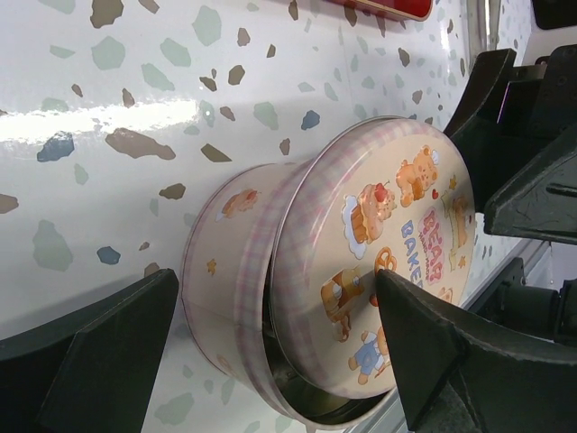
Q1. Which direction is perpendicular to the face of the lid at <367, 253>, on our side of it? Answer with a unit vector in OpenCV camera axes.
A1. [0.58, 0.14, -0.80]

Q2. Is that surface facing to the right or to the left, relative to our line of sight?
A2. right

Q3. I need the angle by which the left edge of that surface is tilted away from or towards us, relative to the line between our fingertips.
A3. towards by 36 degrees

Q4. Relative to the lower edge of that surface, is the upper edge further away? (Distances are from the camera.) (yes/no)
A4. no

